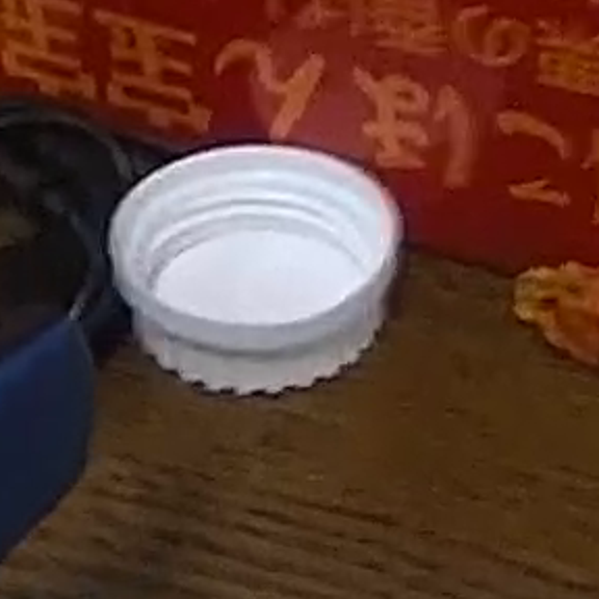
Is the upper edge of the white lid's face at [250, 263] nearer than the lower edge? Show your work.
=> Normal (right, down, forward): x=-0.04, y=-0.66, z=-0.75
Result: no
